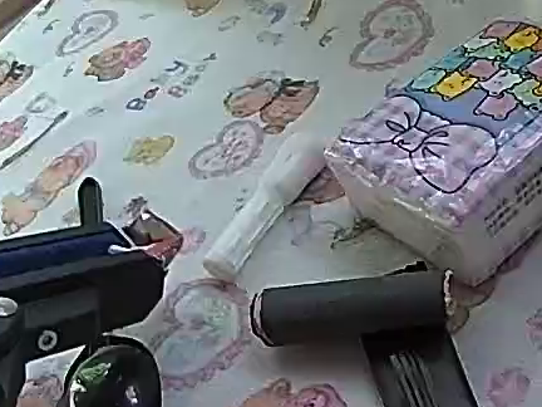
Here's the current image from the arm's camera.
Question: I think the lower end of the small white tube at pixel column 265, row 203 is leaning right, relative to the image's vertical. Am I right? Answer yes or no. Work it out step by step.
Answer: Ends: lower column 212, row 276; upper column 320, row 132
Result: no

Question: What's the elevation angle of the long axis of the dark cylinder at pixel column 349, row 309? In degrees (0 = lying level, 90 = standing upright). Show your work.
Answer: Ends: right column 449, row 295; left column 250, row 322
Axis, left to right (right, down, forward): (0.95, -0.15, -0.29)
Up: (-0.34, -0.69, -0.64)
Result: 2 degrees

